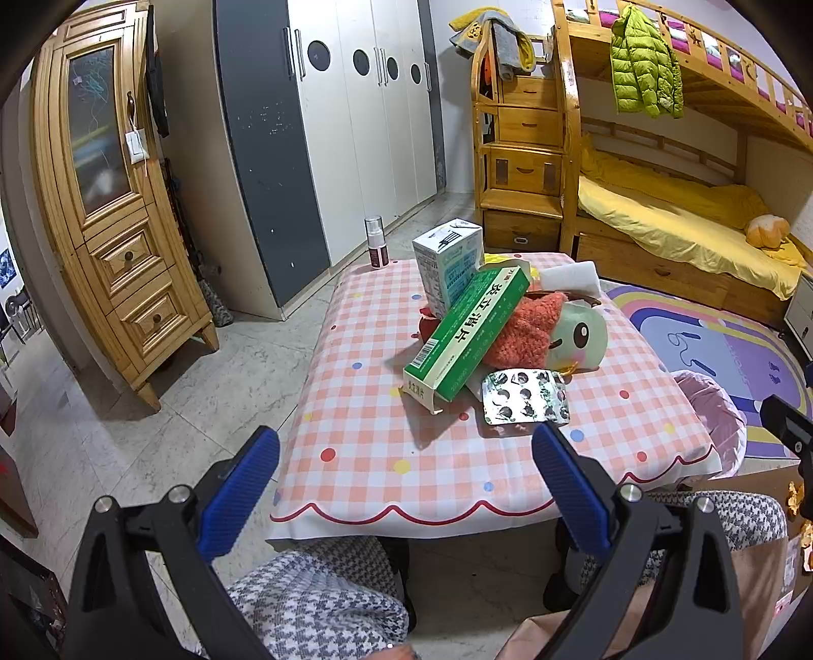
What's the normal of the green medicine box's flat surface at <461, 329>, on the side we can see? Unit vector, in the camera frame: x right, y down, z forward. [-0.70, -0.60, -0.38]
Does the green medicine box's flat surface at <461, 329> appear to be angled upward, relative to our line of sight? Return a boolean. true
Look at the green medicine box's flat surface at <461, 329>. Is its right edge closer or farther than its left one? closer
